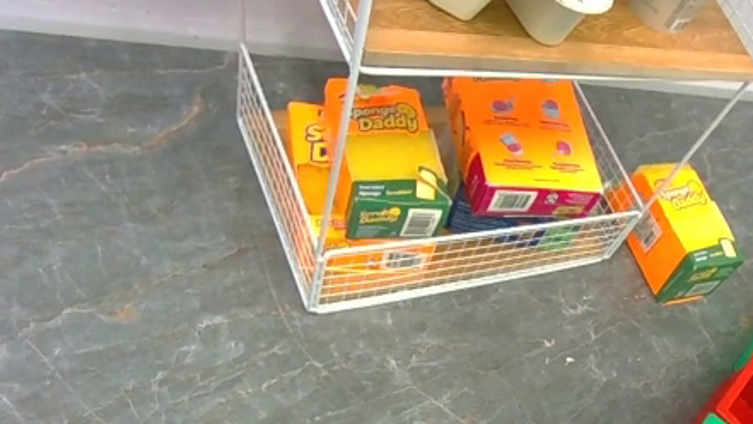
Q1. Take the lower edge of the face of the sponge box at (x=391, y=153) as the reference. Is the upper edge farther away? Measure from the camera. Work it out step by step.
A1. Normal (right, down, forward): [0.17, -0.64, -0.75]
Result: yes

